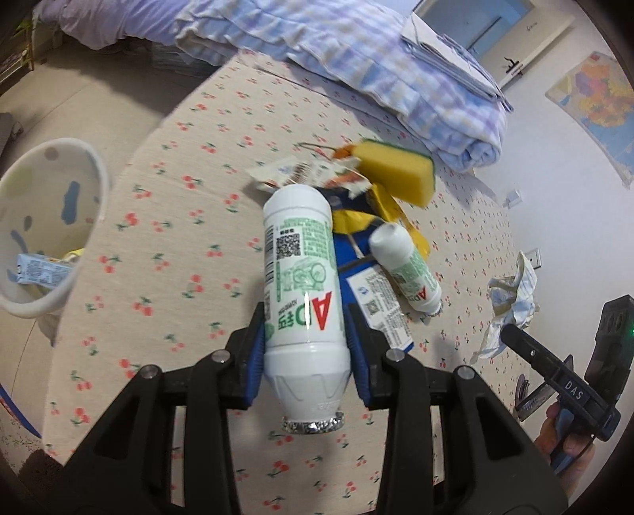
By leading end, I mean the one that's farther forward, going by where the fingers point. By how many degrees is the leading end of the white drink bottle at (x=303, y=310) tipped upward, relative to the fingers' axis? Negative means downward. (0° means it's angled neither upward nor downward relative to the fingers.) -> 48
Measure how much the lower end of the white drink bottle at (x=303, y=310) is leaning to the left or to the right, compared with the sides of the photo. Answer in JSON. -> {"direction": "right", "degrees": 5}
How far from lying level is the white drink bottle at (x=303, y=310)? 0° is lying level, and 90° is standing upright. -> 5°
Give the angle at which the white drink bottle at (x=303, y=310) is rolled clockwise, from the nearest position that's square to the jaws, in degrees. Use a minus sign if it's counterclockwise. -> -7
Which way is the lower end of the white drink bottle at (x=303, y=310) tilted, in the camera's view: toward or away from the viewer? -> toward
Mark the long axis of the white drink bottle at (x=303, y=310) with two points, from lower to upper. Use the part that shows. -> (x=314, y=434) and (x=293, y=184)
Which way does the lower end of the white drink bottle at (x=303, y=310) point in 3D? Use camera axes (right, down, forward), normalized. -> x=0.10, y=0.90, z=-0.42
